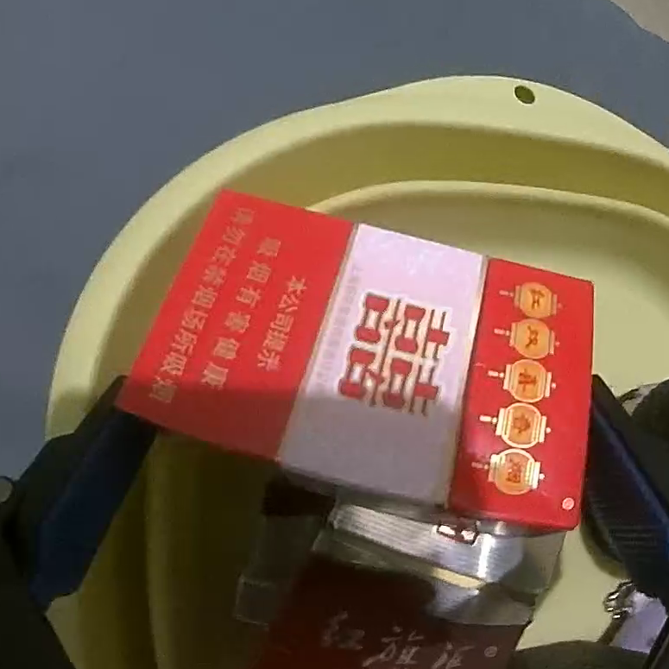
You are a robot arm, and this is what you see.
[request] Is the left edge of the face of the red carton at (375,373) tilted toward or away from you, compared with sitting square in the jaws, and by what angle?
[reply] 2 degrees toward
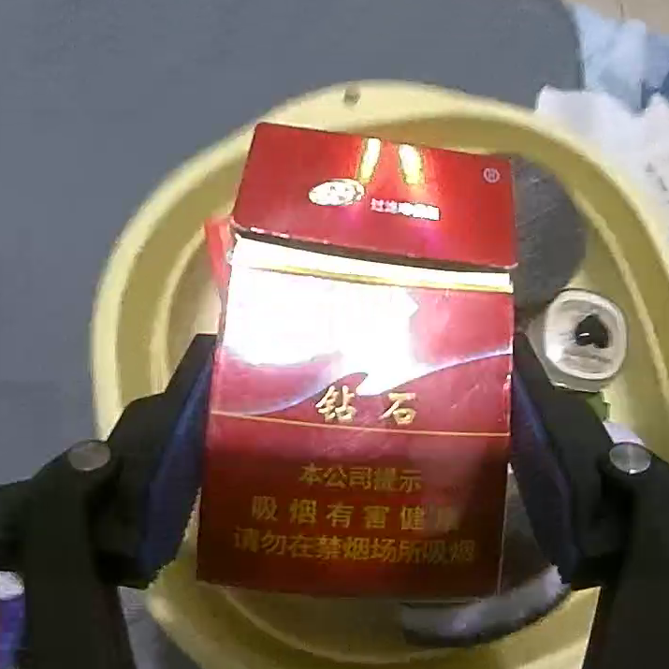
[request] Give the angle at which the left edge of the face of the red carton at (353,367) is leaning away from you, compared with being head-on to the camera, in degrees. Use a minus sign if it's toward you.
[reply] -5
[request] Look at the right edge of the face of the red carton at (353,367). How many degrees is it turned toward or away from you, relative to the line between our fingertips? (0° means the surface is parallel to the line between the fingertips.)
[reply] 4 degrees away
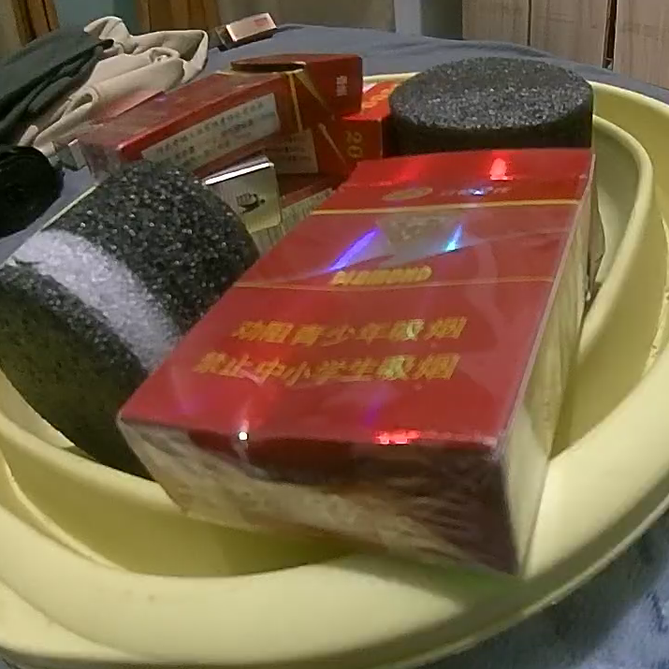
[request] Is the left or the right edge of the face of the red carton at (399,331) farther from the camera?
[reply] left
